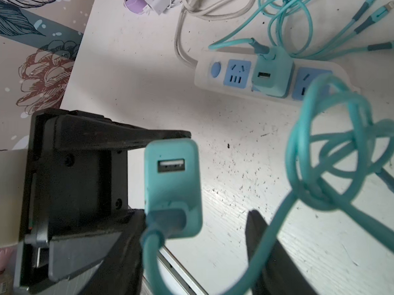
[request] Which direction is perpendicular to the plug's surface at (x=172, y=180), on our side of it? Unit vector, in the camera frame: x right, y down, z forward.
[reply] [0.00, 0.01, -1.00]
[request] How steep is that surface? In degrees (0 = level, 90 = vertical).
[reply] 37°
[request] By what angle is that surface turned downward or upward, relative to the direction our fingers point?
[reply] 39° upward
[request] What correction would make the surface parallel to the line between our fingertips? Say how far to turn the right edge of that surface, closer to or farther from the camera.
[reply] turn it 1° farther from the camera
